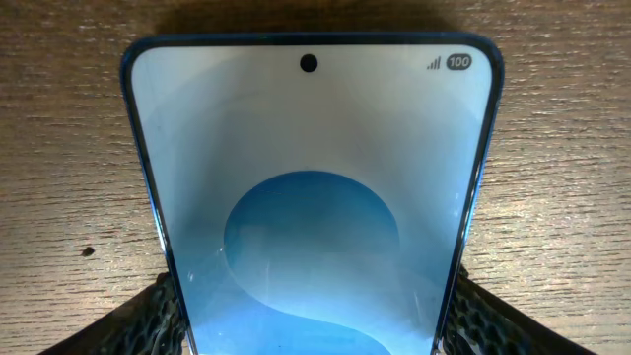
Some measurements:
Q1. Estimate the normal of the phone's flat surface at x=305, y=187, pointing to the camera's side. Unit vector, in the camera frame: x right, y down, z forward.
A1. x=-0.03, y=0.43, z=-0.90

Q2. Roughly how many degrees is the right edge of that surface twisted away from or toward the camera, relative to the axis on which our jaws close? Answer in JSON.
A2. {"direction": "toward", "degrees": 1}

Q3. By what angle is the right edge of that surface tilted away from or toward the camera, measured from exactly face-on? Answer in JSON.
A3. {"direction": "toward", "degrees": 4}

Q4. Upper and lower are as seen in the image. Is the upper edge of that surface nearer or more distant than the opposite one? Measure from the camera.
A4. Nearer.

